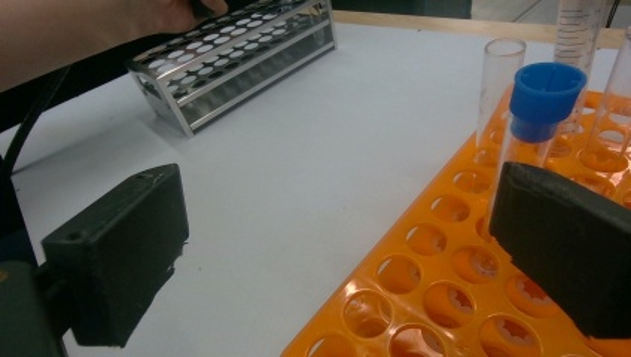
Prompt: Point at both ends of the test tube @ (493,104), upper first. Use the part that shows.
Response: (506,37) and (481,164)

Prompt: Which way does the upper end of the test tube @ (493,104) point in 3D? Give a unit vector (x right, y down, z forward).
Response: [-0.26, -0.62, -0.74]

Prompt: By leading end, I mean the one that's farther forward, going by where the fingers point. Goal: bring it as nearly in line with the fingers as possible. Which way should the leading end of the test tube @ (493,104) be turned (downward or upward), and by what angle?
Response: Turn it up by 58°.

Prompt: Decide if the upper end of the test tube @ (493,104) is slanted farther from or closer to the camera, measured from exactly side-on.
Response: Closer.

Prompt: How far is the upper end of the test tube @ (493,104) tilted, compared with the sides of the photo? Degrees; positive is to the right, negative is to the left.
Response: 11

